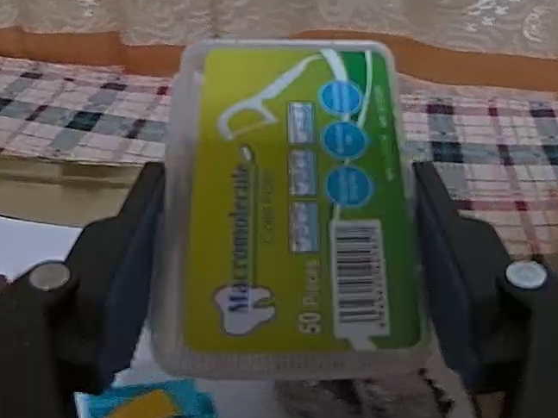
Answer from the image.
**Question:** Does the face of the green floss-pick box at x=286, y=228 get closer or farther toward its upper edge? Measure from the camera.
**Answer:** Farther.

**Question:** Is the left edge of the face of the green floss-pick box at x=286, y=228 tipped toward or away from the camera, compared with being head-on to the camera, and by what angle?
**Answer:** Toward by 4 deg.

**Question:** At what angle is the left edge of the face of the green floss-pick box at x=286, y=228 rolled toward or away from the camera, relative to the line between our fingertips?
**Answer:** Toward by 3 deg.

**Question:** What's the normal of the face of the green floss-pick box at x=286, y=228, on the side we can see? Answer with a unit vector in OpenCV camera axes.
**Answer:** (0.05, -0.36, -0.93)

